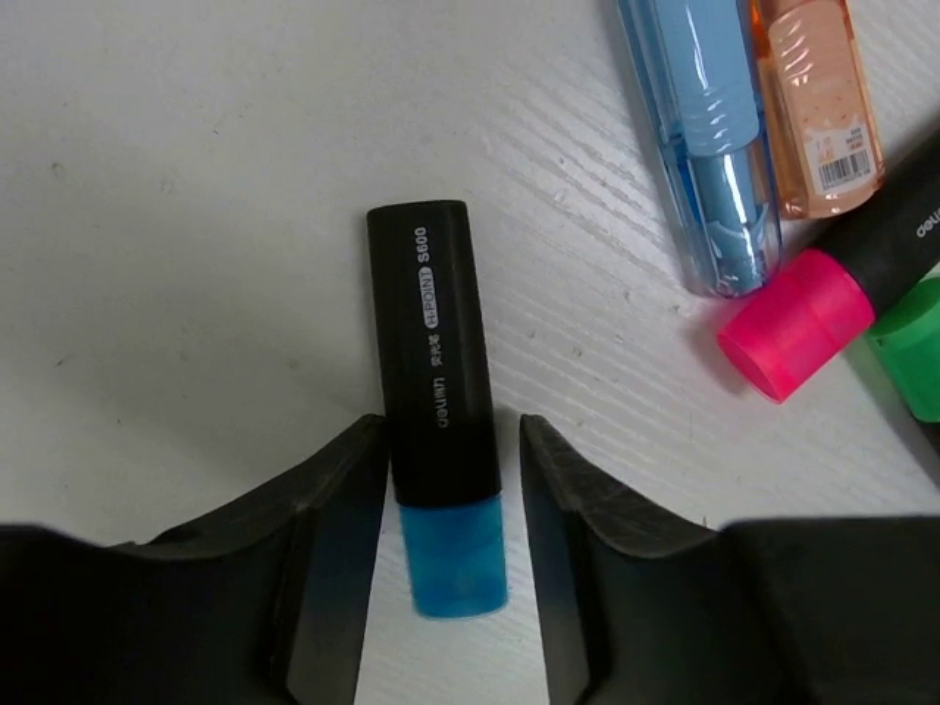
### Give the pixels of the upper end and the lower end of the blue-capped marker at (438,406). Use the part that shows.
(418,203) and (460,618)

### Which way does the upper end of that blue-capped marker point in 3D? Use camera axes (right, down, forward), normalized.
(-0.09, -0.98, -0.15)

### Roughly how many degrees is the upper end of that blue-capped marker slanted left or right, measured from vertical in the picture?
6 degrees left

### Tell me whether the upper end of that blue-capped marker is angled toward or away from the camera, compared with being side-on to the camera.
toward

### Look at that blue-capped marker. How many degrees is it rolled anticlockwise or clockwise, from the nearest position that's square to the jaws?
6 degrees anticlockwise

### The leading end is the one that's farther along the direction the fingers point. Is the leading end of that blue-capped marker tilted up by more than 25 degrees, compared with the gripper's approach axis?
yes

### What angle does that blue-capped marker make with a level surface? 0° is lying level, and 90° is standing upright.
2 degrees

